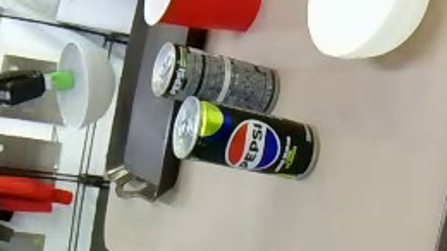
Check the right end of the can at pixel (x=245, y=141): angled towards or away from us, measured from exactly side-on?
away
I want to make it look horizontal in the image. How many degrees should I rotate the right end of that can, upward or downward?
turn it up by 13 degrees
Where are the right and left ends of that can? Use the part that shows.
(x=316, y=158) and (x=173, y=125)
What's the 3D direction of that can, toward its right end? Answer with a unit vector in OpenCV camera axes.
x=0.90, y=0.21, z=0.38
